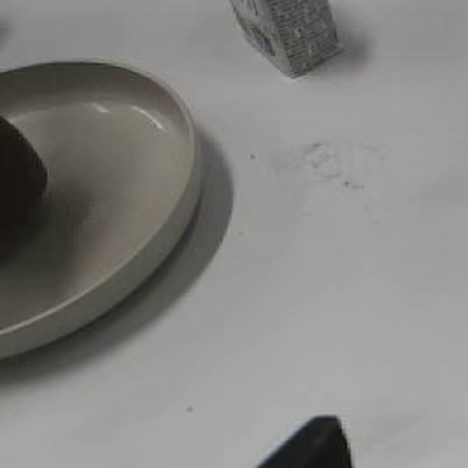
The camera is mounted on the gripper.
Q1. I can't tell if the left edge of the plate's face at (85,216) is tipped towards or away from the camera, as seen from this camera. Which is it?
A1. Away

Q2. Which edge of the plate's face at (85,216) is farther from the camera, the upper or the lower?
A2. Upper

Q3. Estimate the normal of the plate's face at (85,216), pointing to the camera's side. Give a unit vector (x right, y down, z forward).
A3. x=-0.37, y=-0.63, z=-0.69

